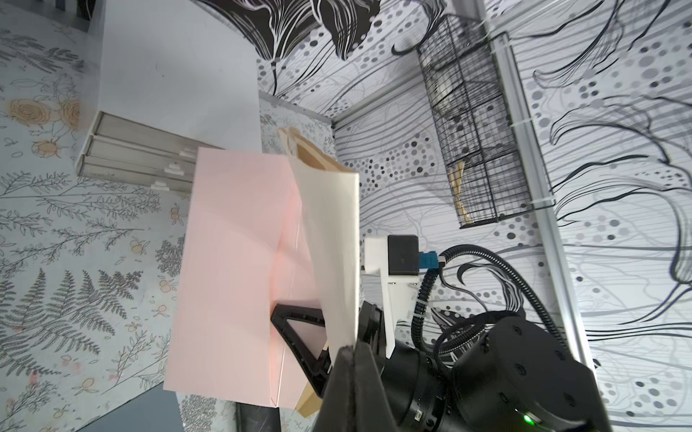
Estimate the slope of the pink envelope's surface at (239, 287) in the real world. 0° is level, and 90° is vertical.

56 degrees.

